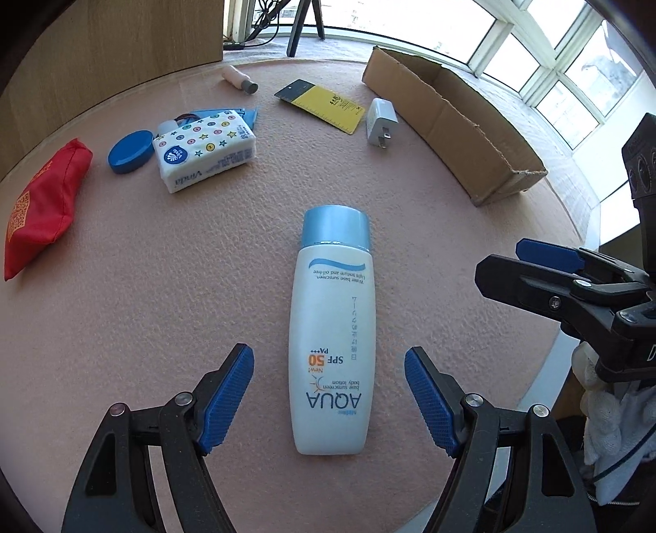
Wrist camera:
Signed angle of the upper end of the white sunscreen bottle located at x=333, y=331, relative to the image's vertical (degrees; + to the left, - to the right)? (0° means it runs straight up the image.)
-2
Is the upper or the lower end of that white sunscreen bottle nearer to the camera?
The lower end.
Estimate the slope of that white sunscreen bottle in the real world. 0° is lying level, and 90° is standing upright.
2°.
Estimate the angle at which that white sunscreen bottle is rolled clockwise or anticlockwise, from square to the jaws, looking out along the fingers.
3° clockwise.
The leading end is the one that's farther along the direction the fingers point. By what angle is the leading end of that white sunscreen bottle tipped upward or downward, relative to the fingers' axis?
54° upward.
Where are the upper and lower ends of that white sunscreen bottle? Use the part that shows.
x=337, y=205 and x=328, y=455
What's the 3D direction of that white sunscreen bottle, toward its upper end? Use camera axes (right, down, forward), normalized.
[0.04, -0.92, 0.40]
